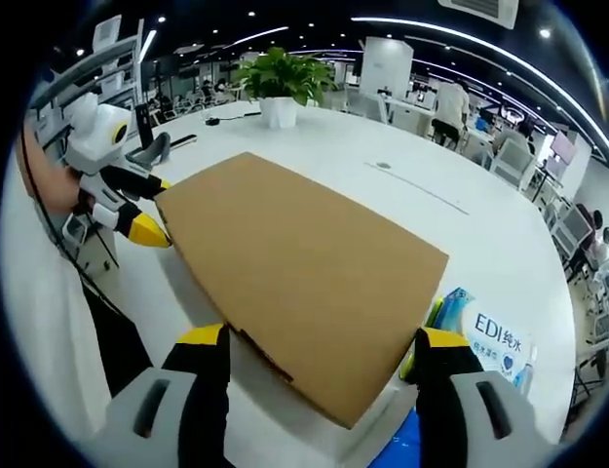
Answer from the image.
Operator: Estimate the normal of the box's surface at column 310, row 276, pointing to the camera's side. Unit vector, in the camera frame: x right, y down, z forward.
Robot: (0.01, -0.71, -0.70)
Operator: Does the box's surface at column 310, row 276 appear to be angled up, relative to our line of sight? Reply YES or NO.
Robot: YES
